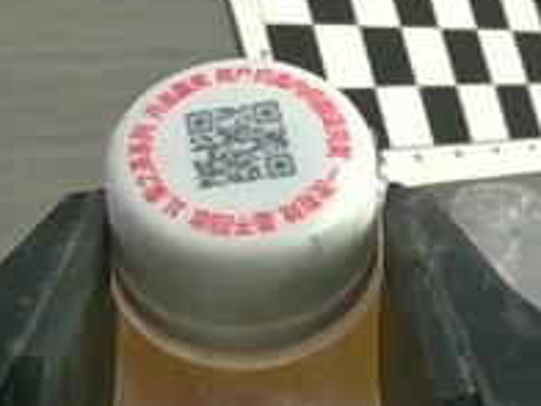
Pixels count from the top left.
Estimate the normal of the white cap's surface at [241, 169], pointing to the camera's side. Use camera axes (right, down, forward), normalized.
(0.02, -0.50, -0.86)
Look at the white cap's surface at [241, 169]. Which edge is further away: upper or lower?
the upper edge
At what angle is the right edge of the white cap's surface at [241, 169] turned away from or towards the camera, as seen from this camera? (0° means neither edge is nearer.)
0°
